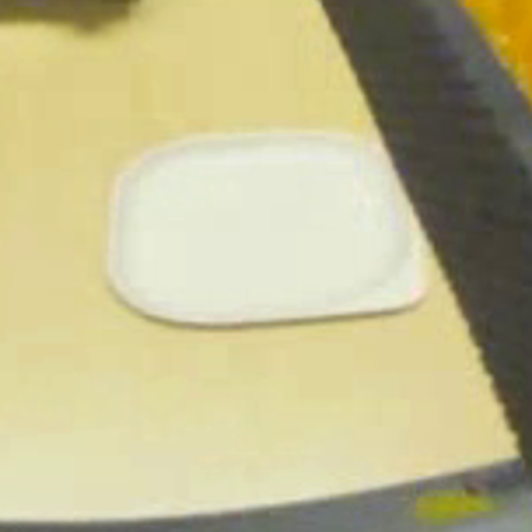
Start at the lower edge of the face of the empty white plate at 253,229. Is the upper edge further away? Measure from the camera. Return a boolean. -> true
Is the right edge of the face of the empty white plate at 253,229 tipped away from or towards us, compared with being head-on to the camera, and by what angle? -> 1 deg away from us
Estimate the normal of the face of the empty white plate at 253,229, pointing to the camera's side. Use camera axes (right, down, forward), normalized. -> (0.03, -0.50, -0.87)
